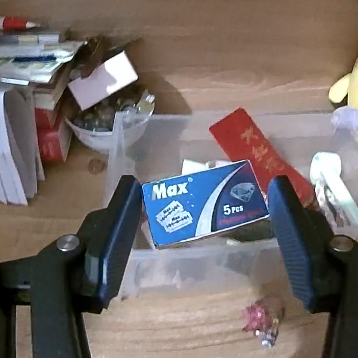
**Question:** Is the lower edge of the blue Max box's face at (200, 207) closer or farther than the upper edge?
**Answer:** Closer

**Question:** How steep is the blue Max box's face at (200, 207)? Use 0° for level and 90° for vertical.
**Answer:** 21 degrees

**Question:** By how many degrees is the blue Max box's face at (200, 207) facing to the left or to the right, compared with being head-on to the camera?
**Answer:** 5 degrees to the right

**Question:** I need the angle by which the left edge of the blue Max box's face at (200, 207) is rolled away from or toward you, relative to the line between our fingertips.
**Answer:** 5 degrees toward me

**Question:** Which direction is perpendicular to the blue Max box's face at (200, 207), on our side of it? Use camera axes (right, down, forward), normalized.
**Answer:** [0.03, -0.41, -0.91]

